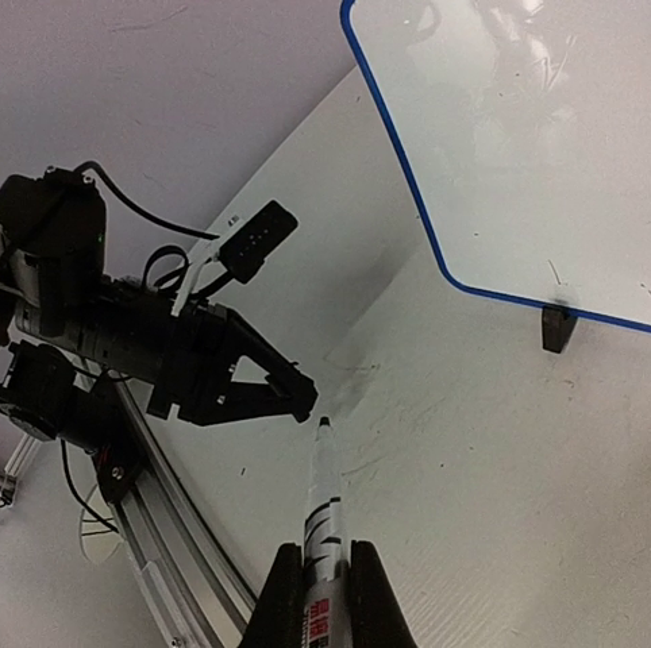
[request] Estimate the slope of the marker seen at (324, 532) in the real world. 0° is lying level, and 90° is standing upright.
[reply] 25°
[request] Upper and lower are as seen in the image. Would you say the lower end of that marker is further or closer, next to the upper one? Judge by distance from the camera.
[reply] closer
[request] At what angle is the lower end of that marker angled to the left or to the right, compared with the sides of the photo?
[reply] 1° right
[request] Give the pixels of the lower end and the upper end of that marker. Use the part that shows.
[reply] (326, 647) and (323, 417)
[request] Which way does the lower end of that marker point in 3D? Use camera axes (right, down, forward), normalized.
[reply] (0.01, 0.37, -0.93)
